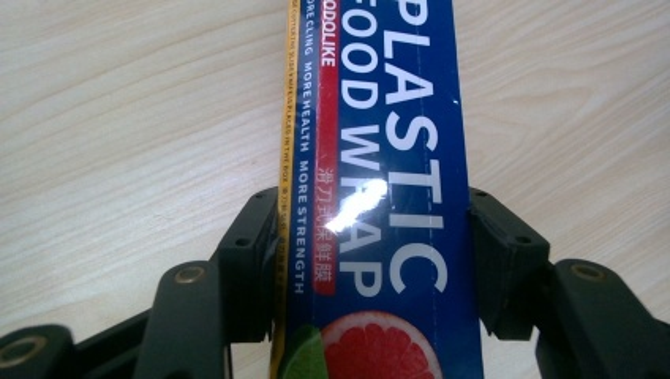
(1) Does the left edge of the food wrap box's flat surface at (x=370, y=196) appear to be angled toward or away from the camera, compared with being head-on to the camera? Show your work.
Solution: Normal (right, down, forward): x=0.14, y=-0.27, z=-0.95
Result: toward
